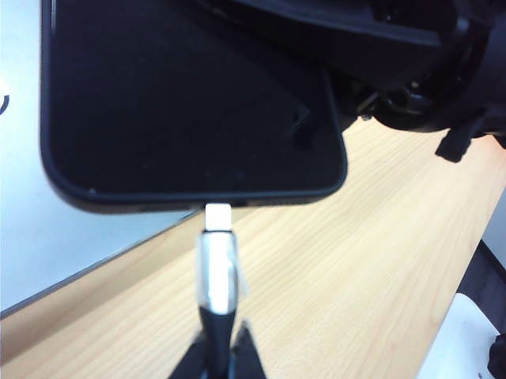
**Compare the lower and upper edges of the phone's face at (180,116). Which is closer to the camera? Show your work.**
Normal (right, down, forward): x=0.38, y=-0.34, z=-0.86
Result: lower

